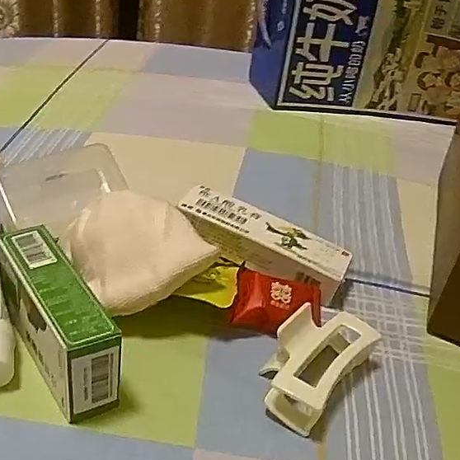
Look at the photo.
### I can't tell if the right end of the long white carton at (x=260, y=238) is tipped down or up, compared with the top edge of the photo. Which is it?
Down.

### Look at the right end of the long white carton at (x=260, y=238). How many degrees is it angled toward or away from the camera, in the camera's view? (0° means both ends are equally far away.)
Toward by 9 deg.

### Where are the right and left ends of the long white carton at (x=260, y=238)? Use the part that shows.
(x=344, y=280) and (x=175, y=199)

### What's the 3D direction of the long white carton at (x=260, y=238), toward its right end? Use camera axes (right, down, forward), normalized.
x=0.88, y=0.42, z=-0.21

